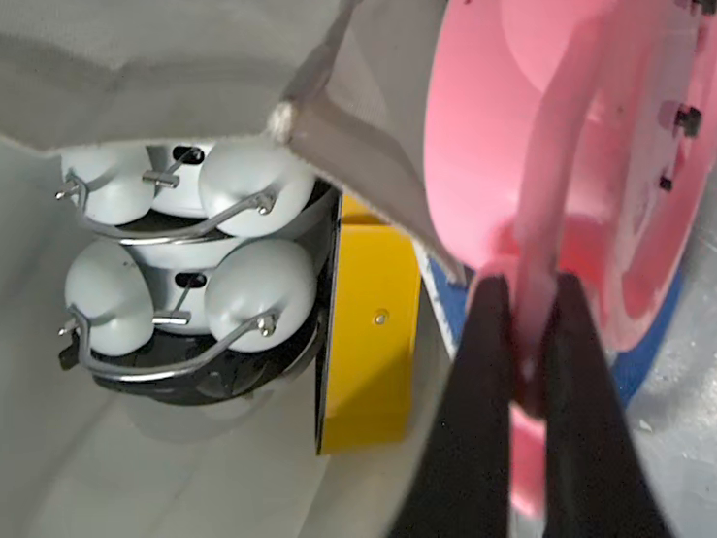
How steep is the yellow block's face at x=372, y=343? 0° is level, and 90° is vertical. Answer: 51 deg
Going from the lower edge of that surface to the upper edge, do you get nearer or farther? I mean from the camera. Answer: nearer
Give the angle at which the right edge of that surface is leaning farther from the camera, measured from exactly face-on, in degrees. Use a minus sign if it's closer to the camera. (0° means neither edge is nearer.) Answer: 4
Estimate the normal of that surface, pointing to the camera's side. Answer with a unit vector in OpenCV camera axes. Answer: x=0.02, y=0.63, z=-0.77
